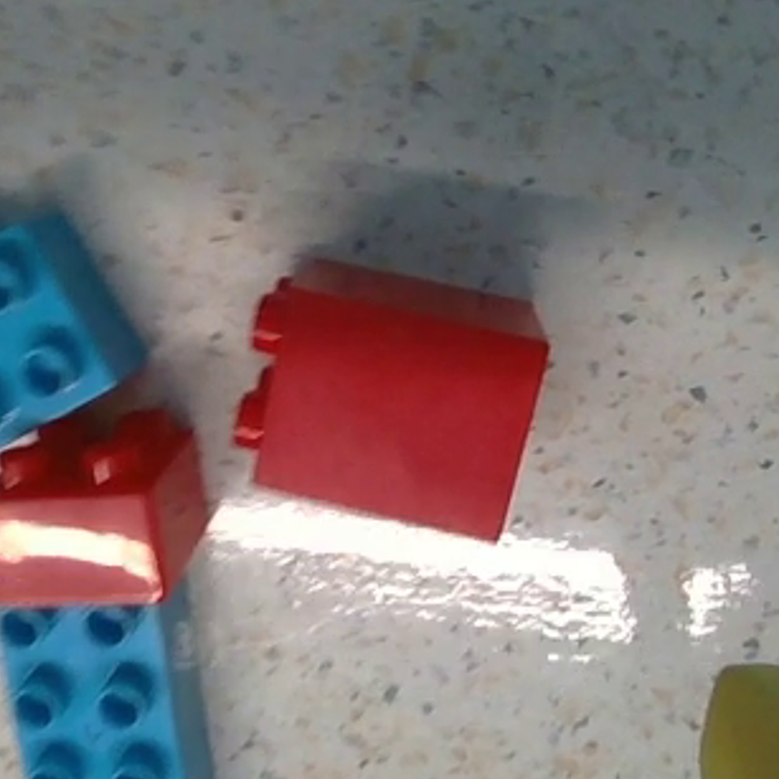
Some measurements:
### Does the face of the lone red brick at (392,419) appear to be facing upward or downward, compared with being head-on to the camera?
Downward.

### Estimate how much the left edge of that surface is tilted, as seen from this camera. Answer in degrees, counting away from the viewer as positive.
4

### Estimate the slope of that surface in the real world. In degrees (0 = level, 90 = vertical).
0°.

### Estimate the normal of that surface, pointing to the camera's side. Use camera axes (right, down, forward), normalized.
[-0.07, 0.27, -0.96]

